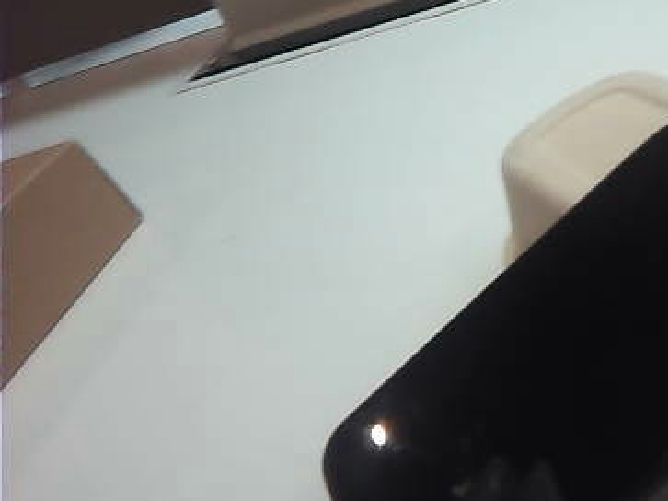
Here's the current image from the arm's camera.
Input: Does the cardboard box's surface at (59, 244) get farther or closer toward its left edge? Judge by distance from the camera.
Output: Closer.
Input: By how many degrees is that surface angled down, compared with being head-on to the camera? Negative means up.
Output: -14
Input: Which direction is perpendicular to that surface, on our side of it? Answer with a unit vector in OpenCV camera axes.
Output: [0.80, -0.20, -0.56]
